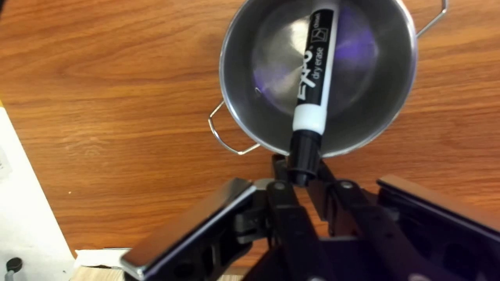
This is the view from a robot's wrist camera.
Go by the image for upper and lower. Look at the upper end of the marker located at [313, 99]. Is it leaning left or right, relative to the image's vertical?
right

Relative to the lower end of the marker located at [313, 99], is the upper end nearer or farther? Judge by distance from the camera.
farther

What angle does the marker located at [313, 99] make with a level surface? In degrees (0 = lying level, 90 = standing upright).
33°

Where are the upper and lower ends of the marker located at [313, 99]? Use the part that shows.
[326, 2] and [301, 185]

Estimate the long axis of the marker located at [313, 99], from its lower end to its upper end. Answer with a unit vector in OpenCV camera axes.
(0.17, -0.96, 0.20)

